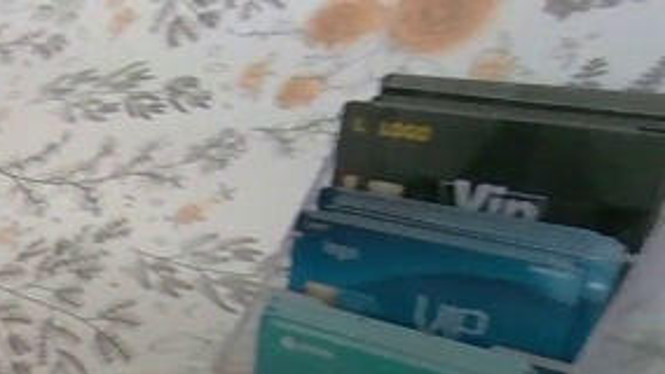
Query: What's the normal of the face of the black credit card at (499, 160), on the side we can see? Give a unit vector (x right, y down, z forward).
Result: x=-0.47, y=0.09, z=-0.88
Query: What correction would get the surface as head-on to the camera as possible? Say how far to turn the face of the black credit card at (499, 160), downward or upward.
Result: turn it 5 deg upward
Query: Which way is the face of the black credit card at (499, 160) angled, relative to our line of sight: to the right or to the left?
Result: to the left
